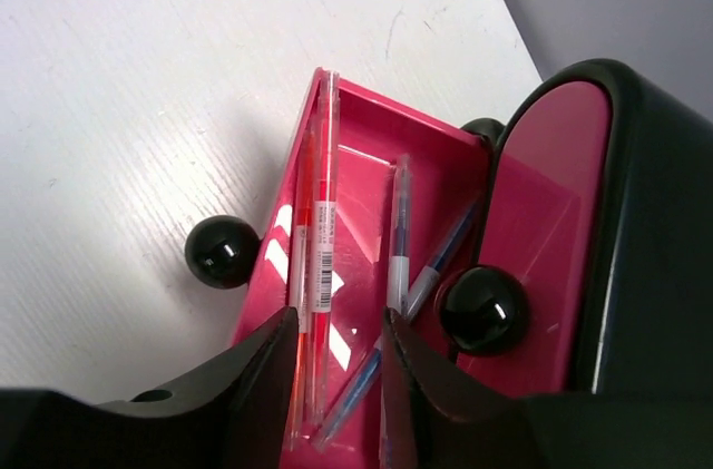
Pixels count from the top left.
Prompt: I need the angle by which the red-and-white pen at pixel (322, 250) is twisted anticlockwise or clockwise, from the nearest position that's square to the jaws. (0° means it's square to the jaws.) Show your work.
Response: Ends: upper (331, 71); lower (314, 423)
Axis, lower to upper (right, down, forward): x=0.06, y=-1.00, z=-0.08
Fingers: x=0.01, y=-0.72, z=0.69
Result: 4° clockwise.

